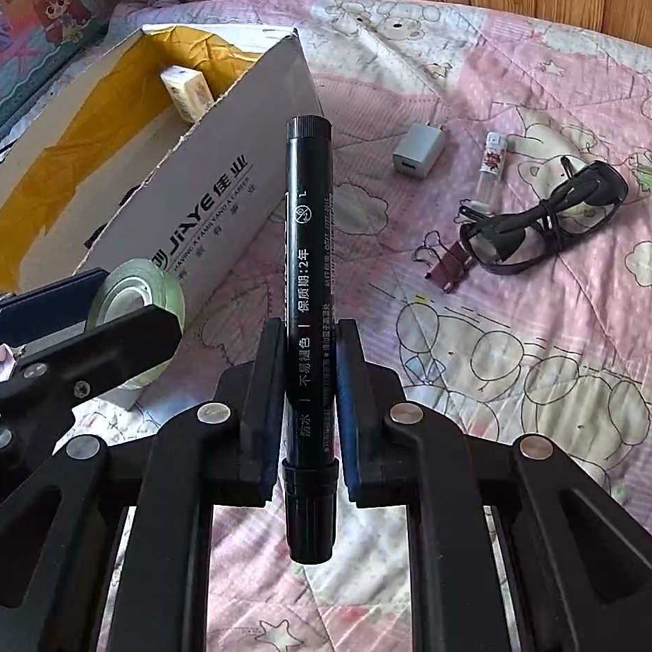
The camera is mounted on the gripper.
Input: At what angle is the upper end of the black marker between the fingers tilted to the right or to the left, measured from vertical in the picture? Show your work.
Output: Ends: upper (310,116); lower (310,563)
Result: 0°
